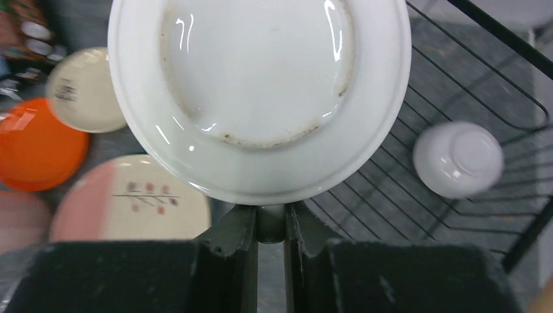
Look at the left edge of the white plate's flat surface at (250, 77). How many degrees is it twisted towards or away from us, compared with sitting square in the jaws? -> 0°.
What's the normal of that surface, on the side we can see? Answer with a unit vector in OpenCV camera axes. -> x=0.00, y=0.08, z=-1.00
